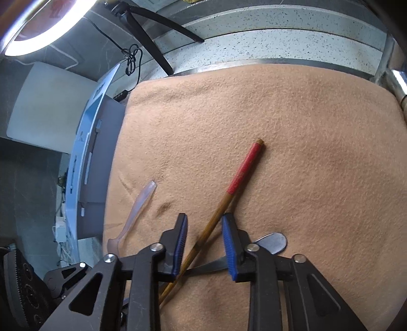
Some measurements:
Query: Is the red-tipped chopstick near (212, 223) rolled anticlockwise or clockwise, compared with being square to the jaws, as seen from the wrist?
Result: Clockwise
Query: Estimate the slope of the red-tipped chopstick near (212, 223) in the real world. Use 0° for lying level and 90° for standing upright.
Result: 1 degree
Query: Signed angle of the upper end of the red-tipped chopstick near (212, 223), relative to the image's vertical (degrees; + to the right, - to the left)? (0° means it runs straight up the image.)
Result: 32
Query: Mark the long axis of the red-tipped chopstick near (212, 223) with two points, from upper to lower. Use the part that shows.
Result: (260, 138) and (158, 302)
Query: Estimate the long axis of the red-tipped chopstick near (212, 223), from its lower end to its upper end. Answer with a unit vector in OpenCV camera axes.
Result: x=0.48, y=-0.88, z=-0.06
